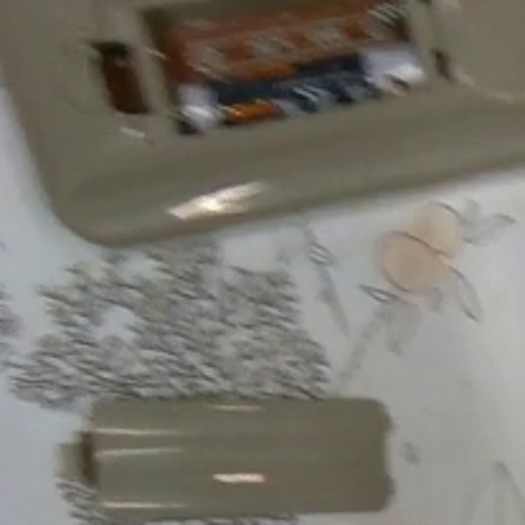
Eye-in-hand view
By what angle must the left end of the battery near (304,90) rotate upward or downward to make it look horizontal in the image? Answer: turn it upward by 12°
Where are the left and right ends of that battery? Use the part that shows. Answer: (179,117) and (423,65)
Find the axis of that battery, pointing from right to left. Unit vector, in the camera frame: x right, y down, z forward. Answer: [-0.94, 0.29, 0.19]
